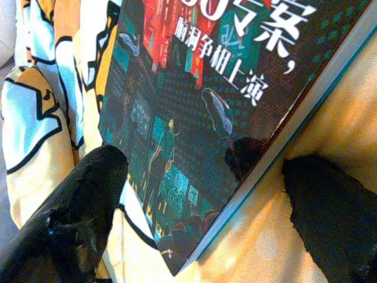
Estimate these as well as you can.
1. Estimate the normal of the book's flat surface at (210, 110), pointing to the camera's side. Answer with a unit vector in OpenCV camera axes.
[-0.83, 0.13, -0.54]
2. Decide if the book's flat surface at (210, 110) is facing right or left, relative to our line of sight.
Left
